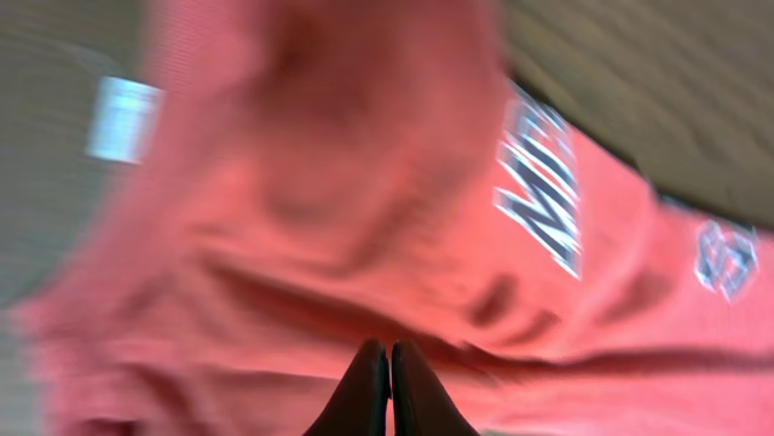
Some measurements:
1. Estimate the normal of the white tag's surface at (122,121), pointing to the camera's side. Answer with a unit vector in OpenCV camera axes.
x=0.22, y=0.25, z=-0.94
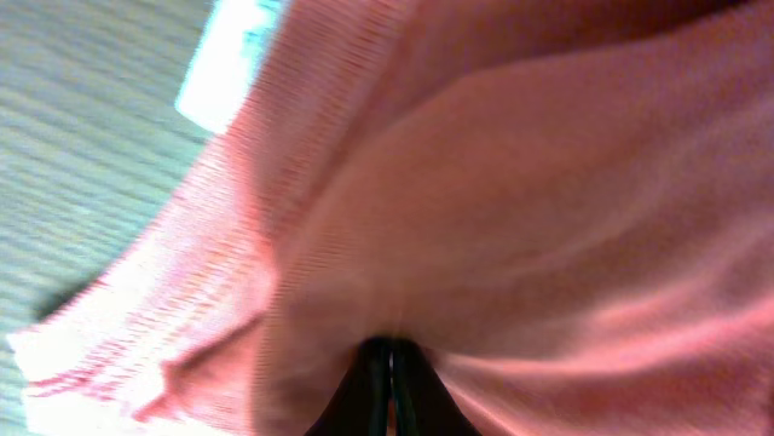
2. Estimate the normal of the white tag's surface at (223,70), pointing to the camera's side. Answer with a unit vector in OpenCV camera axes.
x=0.00, y=0.41, z=-0.91
